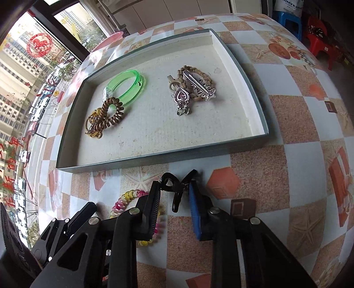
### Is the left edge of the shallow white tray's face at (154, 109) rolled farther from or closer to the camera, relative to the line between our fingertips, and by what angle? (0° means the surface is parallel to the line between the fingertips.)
18 degrees farther

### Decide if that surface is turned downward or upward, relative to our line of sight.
up

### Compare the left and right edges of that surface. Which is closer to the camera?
right

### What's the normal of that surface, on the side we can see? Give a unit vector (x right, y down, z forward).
(-0.29, -0.34, -0.90)

